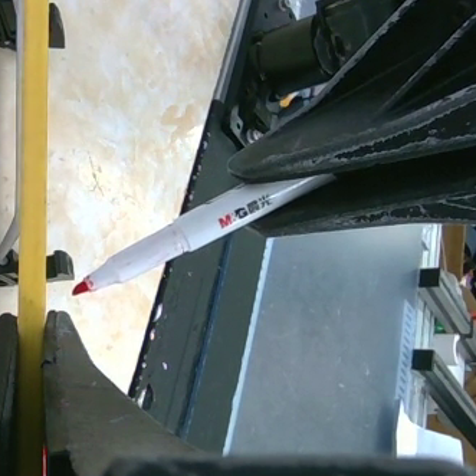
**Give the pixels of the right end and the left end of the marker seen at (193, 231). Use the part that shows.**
(326, 166) and (72, 290)

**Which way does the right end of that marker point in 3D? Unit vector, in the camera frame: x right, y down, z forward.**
[0.88, -0.44, 0.15]

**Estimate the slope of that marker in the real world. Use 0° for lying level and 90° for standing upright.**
48 deg

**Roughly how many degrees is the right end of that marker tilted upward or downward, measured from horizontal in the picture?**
up by 26 deg

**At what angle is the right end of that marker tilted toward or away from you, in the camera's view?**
away by 6 deg

